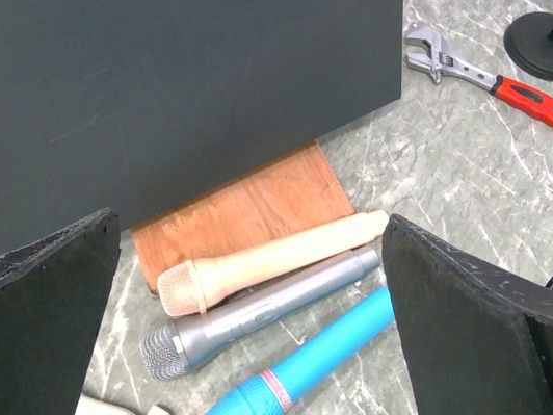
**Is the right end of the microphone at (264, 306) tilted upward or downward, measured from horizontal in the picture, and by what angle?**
26° up

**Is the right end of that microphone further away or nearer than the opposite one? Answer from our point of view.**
Further away

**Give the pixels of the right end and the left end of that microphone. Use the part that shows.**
(376, 252) and (144, 364)

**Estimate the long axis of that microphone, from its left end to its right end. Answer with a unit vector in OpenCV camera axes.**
[0.88, -0.36, 0.31]

